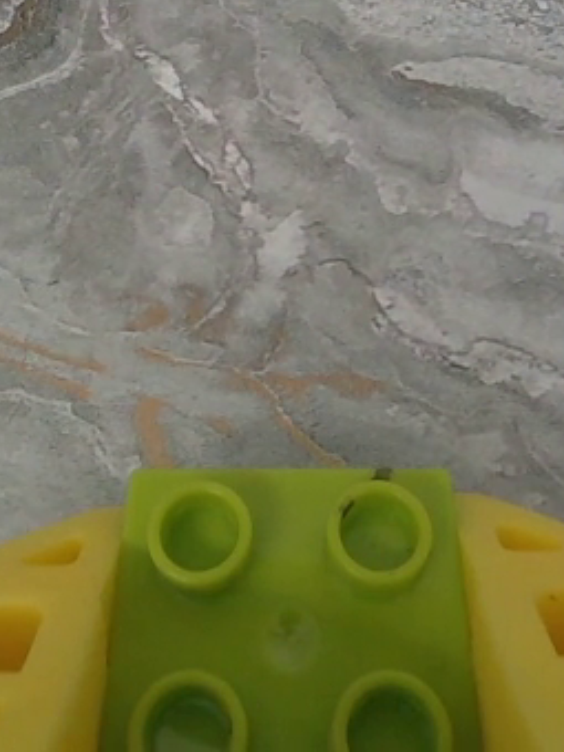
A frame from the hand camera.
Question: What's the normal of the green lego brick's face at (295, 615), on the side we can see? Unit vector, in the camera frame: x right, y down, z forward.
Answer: (-0.03, -0.44, -0.90)

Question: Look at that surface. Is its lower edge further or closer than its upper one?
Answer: closer

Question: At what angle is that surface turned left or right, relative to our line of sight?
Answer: left by 1 degree

